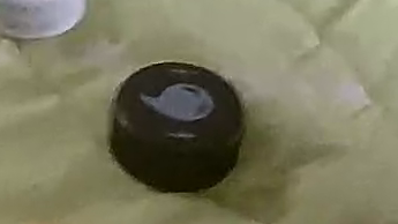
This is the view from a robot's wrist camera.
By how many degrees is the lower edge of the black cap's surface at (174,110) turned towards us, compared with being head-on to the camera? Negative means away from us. 47
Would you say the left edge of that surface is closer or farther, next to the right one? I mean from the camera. Closer.
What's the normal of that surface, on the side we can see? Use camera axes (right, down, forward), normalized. x=0.17, y=-0.73, z=-0.67
